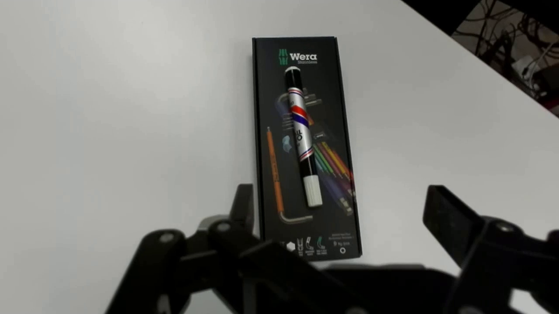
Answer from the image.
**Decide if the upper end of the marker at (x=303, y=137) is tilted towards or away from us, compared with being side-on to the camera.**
Away from us.

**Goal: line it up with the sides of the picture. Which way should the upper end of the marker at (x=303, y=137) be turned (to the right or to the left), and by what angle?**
Turn it 9 deg to the right.

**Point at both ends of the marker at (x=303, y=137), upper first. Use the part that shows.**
(x=291, y=66) and (x=314, y=206)

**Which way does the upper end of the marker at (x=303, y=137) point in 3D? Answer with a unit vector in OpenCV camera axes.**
[-0.14, -0.95, 0.27]

